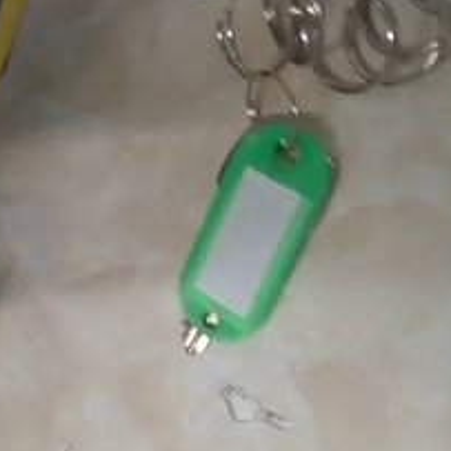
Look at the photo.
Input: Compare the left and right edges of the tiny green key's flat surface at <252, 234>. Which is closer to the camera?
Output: Right.
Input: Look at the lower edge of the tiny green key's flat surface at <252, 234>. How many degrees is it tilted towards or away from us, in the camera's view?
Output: 0 degrees.
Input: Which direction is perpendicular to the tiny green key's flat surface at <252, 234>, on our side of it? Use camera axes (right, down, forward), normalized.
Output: (-0.51, -0.01, -0.86)
